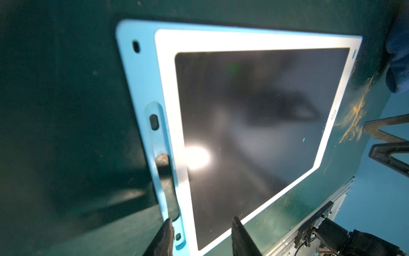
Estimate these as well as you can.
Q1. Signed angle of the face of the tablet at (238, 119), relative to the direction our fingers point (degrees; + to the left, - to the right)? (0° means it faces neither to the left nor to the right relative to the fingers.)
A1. -30

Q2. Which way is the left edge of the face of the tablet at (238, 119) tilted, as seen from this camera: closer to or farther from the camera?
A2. Closer

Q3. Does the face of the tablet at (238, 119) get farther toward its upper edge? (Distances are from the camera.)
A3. Nope

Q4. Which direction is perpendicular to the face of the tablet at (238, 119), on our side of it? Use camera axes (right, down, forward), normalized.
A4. x=0.52, y=0.32, z=-0.79

